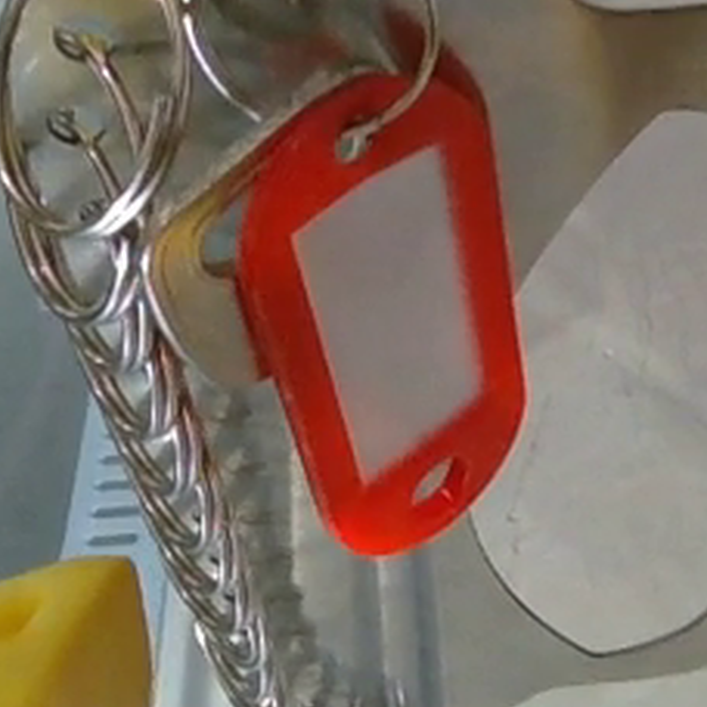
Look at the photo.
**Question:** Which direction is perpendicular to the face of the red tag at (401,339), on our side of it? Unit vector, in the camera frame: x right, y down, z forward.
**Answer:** x=0.43, y=0.52, z=-0.74

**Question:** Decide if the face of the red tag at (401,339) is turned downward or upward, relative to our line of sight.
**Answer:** Downward.

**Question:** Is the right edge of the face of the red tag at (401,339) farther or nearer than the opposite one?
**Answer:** Farther.

